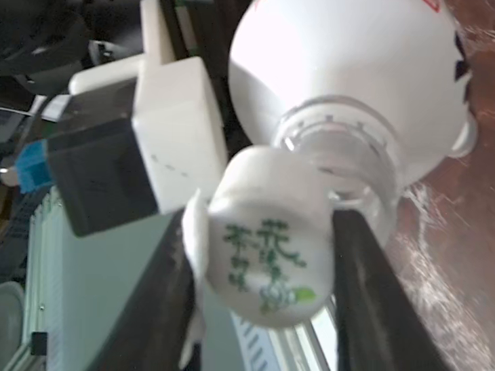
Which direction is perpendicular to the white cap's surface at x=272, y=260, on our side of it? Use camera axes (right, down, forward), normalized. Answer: [-0.12, 0.46, -0.88]
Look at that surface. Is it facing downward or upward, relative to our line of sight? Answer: Downward.
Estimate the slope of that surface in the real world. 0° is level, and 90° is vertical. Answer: 54°.
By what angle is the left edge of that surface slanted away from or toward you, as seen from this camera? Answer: 5° away from me.
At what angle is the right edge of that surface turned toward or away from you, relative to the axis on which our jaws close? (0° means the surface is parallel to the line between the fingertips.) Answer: 5° toward me.
